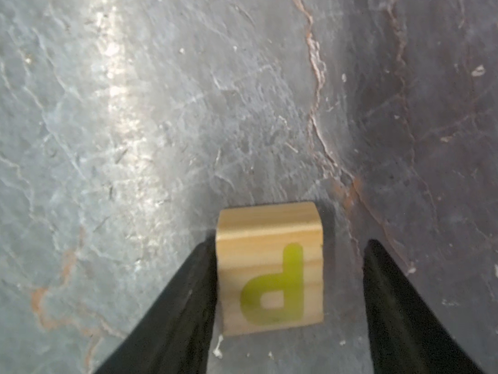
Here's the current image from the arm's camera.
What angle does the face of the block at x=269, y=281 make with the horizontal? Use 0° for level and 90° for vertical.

2°.

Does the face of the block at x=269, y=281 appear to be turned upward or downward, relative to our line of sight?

Down.

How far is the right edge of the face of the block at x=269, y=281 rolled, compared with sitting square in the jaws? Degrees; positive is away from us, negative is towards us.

8

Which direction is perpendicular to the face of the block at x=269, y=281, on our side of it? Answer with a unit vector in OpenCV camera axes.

[0.00, 0.46, -0.89]

